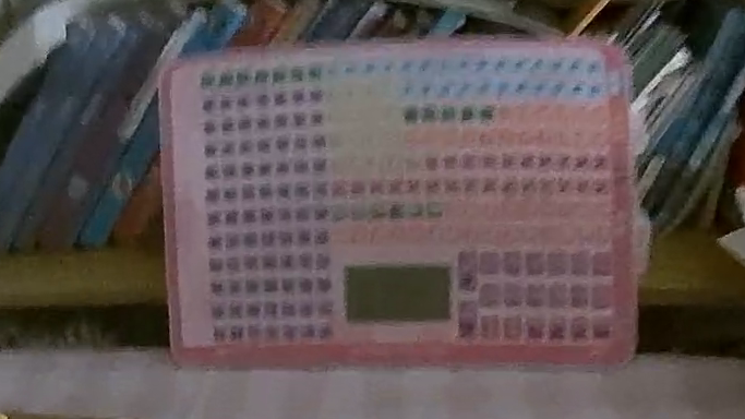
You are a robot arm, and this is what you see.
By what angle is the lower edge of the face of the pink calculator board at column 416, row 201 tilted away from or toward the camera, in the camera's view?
toward by 2°
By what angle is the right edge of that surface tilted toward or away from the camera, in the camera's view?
toward by 3°
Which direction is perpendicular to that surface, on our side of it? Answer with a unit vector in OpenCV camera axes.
x=-0.11, y=-0.03, z=-0.99
